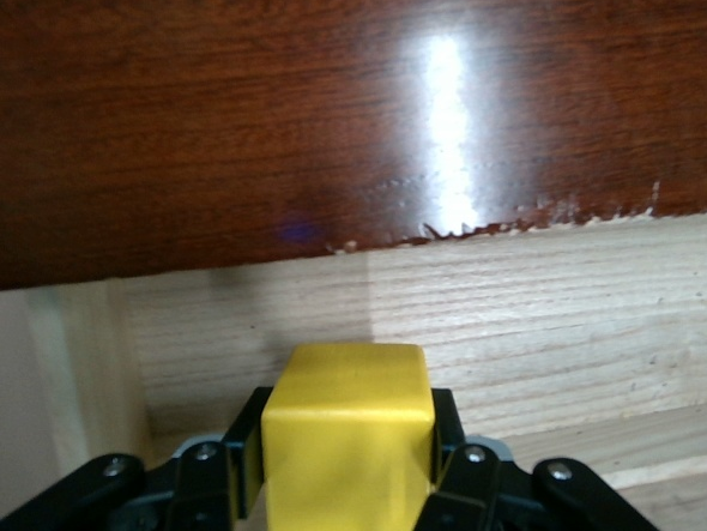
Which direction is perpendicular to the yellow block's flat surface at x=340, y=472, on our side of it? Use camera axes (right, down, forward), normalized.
(-0.03, 0.21, -0.98)
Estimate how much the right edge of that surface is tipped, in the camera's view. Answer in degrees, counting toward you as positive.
3
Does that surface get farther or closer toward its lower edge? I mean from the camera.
farther
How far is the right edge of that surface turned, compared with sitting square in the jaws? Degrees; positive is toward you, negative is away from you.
-2
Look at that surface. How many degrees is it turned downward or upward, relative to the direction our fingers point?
downward by 3 degrees
